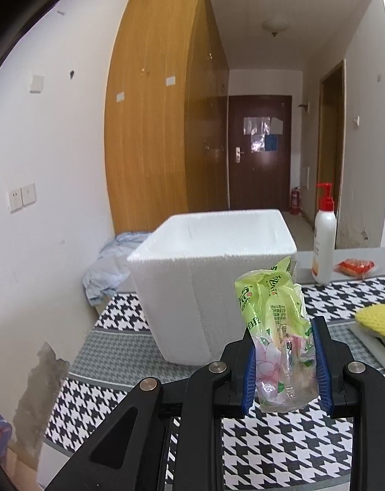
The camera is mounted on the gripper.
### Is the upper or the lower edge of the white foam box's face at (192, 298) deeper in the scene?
lower

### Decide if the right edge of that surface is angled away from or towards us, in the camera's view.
towards

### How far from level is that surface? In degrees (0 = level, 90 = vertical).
90 degrees

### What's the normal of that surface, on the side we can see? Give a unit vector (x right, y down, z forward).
[-0.22, 0.38, -0.90]

